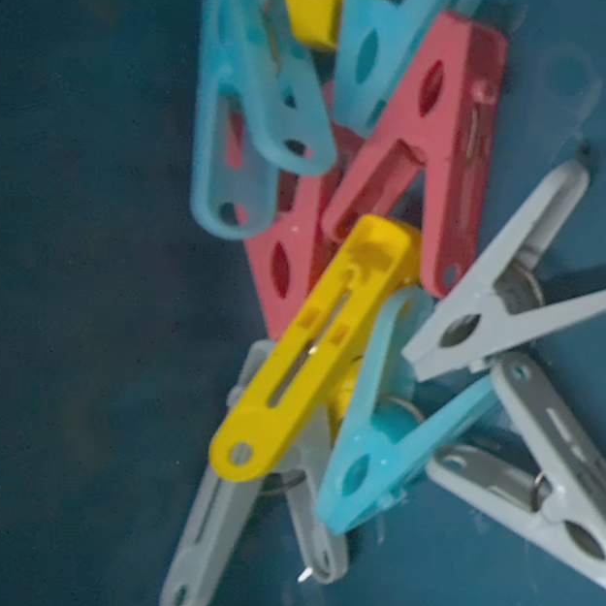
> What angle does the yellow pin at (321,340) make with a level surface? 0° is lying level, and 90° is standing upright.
8 degrees.
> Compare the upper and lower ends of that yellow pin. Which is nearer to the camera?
The upper end.
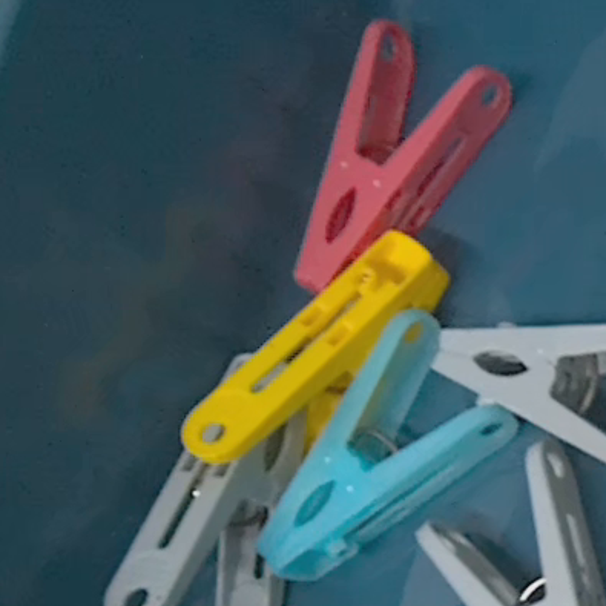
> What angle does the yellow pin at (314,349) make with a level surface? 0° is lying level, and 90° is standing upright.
19 degrees.
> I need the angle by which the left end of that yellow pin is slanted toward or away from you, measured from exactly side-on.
Toward me by 5 degrees.
